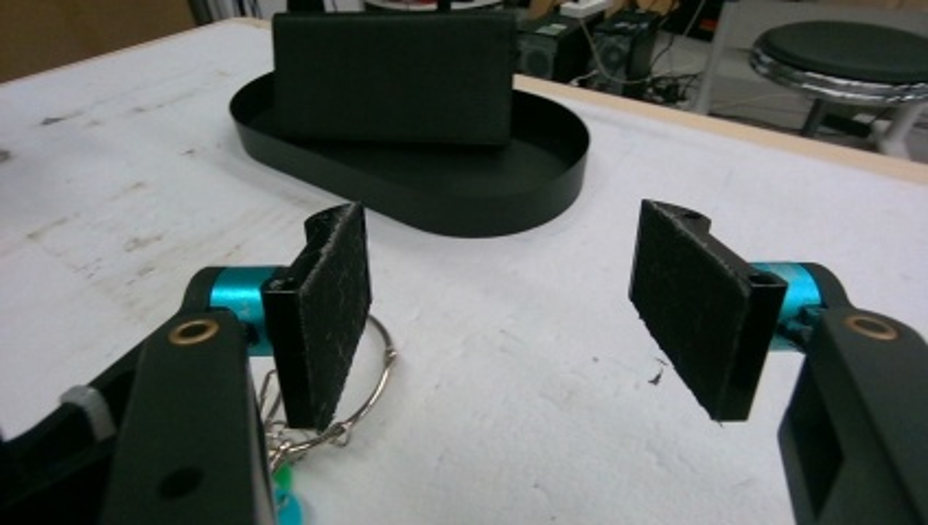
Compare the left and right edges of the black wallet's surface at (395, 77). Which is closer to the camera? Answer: the right edge
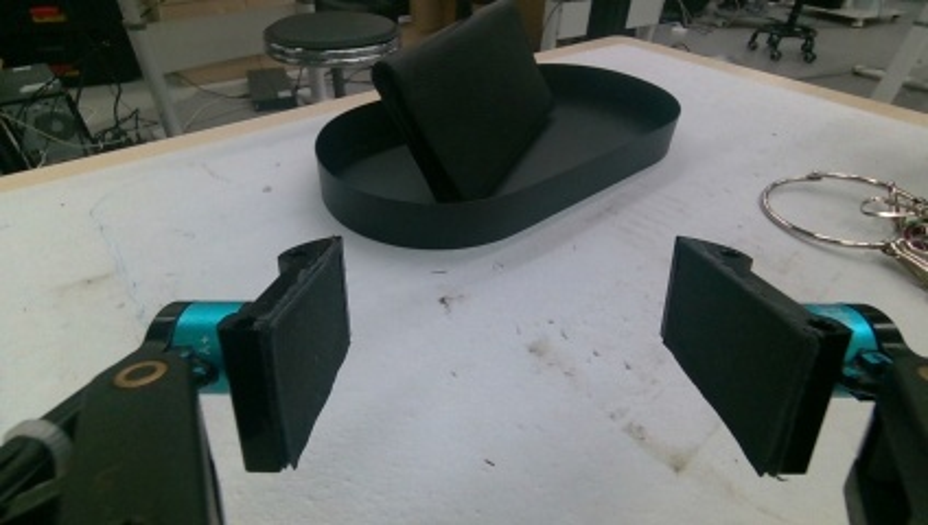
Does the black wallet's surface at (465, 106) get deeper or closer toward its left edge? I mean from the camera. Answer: closer
